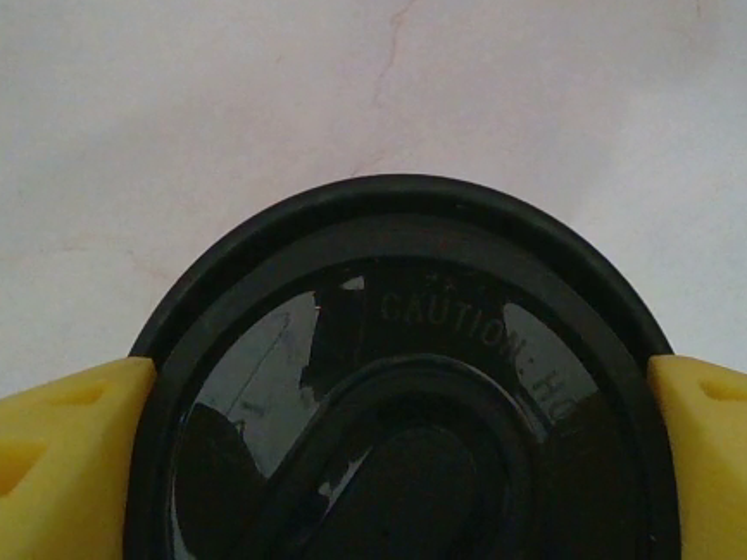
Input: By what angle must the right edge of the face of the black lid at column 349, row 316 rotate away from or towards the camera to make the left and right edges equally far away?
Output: Turn it away from the camera by 4°
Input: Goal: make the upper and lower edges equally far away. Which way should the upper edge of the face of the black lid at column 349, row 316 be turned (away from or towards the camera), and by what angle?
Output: Turn it towards the camera by 4°
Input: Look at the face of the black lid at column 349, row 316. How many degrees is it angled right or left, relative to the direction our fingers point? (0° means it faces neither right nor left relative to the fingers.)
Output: 0°
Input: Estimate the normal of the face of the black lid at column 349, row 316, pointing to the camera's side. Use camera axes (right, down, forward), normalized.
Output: x=-0.04, y=-0.12, z=-0.99
